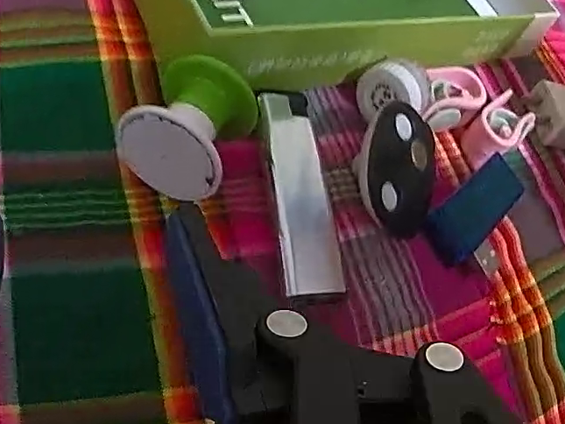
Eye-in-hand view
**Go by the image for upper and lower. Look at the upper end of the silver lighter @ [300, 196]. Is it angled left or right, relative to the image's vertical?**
left

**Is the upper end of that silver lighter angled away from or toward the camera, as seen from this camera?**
away

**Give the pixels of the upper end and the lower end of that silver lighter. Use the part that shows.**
[276, 90] and [319, 303]

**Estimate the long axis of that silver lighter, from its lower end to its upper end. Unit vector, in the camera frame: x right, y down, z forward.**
x=-0.17, y=-0.89, z=0.42

